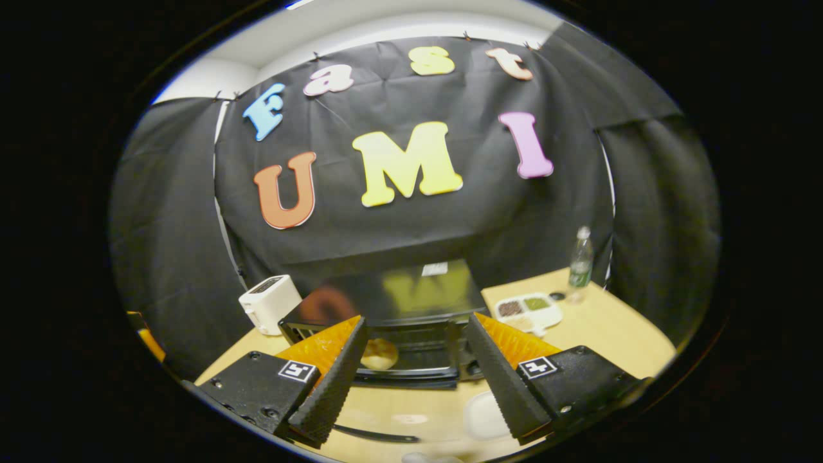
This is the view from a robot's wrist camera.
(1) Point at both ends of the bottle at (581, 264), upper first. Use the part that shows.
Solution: (583, 226) and (574, 301)
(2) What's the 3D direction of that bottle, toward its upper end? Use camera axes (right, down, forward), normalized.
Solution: x=-0.07, y=-0.99, z=-0.09
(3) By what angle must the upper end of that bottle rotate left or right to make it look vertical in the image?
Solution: Turn it 7° left
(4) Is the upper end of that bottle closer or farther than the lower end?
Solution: Closer
